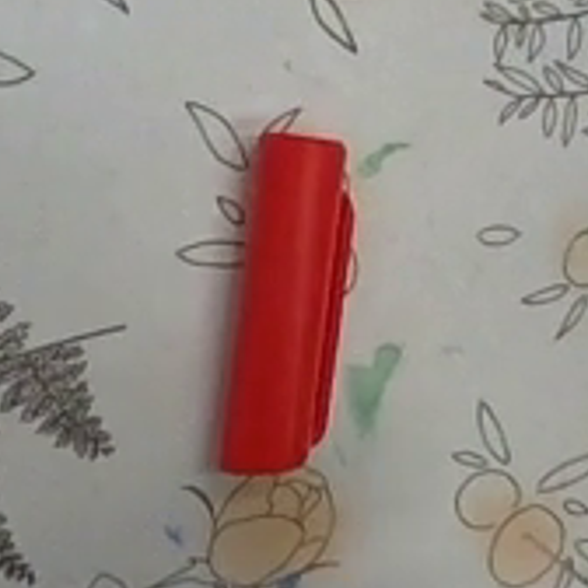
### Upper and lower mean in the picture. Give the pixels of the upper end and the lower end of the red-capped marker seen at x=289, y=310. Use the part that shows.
x=313, y=137 and x=267, y=478

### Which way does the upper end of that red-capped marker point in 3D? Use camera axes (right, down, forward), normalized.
x=0.14, y=-0.99, z=-0.05

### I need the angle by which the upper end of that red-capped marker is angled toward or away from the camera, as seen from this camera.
3 degrees toward the camera

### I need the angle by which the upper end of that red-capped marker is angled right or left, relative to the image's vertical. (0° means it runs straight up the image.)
8 degrees right

